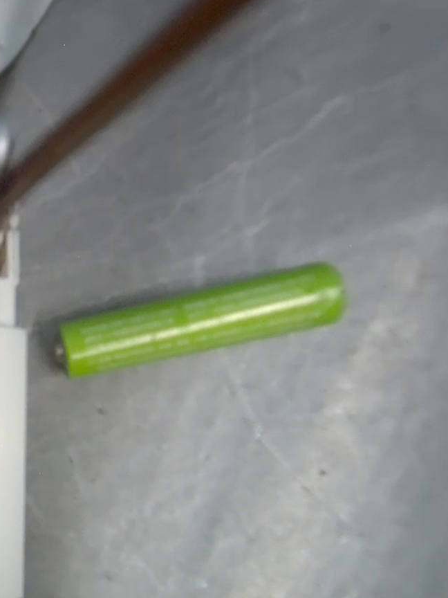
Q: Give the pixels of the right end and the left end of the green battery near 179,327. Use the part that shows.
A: 343,289 and 56,356
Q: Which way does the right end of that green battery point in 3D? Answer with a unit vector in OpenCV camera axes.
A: [0.91, -0.19, 0.37]
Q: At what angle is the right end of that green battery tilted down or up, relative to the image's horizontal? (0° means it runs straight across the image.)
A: Up by 13 degrees
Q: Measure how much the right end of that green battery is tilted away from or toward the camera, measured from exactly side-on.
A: Away by 19 degrees
